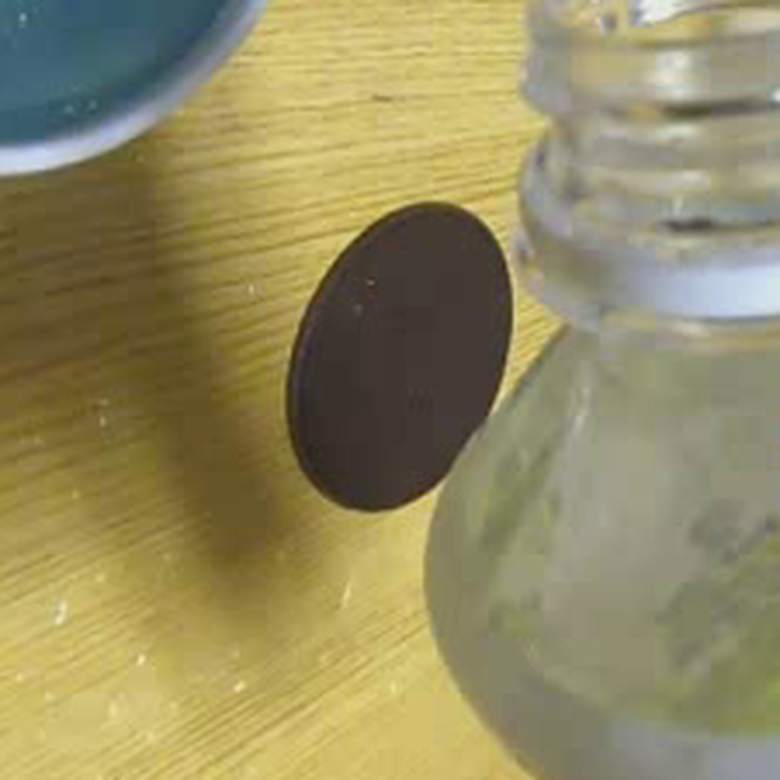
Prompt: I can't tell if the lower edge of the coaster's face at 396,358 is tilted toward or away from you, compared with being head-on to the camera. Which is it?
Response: Away.

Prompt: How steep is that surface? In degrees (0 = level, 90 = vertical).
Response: 2°.

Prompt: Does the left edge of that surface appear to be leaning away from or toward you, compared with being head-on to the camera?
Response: Toward.

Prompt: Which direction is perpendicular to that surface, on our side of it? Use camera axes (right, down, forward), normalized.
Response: [0.71, 0.33, -0.62]

